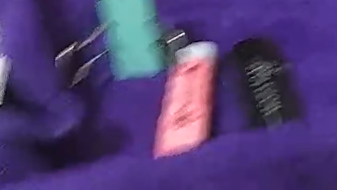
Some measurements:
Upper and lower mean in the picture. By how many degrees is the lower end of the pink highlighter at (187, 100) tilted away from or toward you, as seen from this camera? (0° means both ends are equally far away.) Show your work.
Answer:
Ends: lower (176, 160); upper (200, 40)
Axis, upper to lower (right, down, forward): x=-0.14, y=0.60, z=-0.79
Result: Toward by 53 degrees
